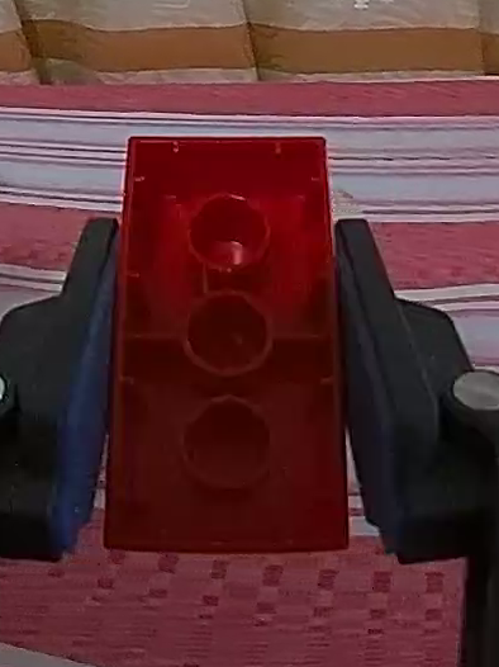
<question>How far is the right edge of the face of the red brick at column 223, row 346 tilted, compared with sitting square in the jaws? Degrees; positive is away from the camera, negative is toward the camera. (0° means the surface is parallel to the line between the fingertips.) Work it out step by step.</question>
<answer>Normal (right, down, forward): x=-0.05, y=-0.22, z=-0.97
Line between the fingertips: x=1.00, y=-0.01, z=0.04
Result: -5</answer>
